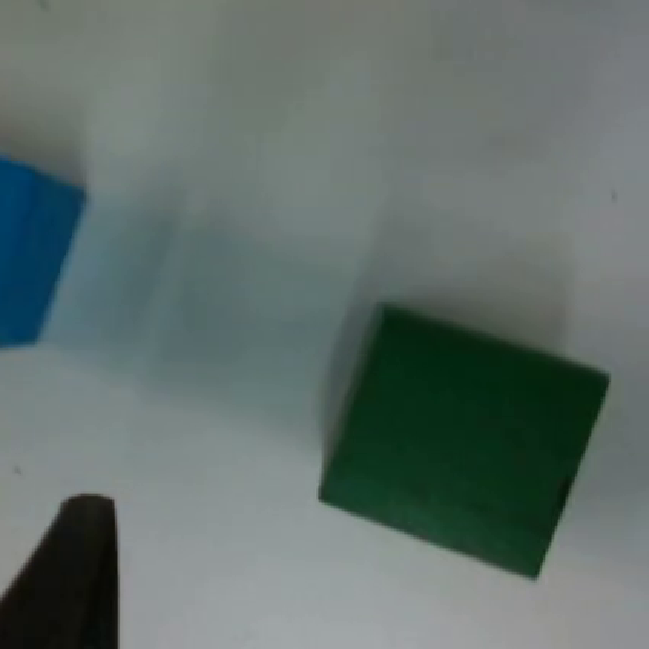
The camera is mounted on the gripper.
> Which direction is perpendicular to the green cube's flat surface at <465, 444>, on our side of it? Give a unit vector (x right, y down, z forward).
[-0.04, -0.02, -1.00]
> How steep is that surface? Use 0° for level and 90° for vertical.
1°
